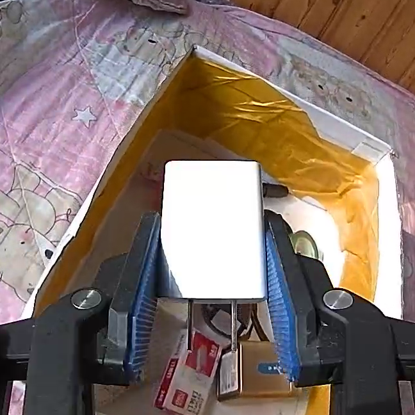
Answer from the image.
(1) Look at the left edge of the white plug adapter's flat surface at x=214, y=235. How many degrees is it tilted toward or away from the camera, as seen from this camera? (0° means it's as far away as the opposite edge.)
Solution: 0°
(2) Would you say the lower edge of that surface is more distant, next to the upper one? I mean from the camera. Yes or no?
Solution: No
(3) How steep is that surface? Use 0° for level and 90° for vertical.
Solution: 26°
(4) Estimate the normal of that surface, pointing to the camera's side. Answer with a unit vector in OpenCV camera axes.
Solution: [-0.02, -0.26, -0.96]
